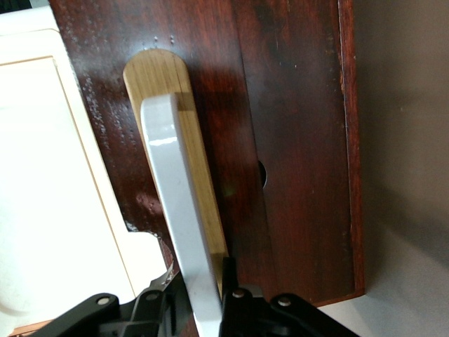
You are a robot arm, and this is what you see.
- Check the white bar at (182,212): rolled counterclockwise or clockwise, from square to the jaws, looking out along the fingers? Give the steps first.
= Ends: lower (215,336); upper (152,97)
Axis, upper to lower (right, down, forward): [0.20, 0.95, 0.26]
Fingers: [0.00, -0.15, 0.99]
Result: Counterclockwise
